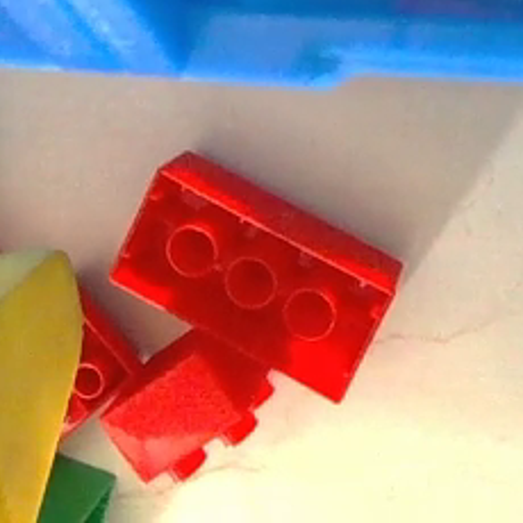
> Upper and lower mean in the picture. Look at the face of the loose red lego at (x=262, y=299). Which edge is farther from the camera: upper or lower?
The lower edge.
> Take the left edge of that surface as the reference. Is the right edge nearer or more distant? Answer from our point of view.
Nearer.
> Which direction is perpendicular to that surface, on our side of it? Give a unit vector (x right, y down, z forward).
[-0.27, 0.27, -0.92]
